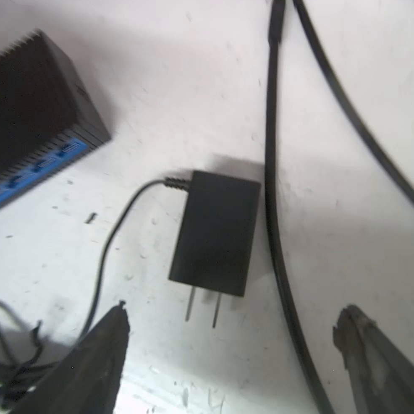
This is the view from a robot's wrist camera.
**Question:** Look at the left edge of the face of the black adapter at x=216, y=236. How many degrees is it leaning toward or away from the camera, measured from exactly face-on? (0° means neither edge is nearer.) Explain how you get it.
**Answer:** Normal (right, down, forward): x=-0.12, y=-0.14, z=-0.98
Result: 5° away.

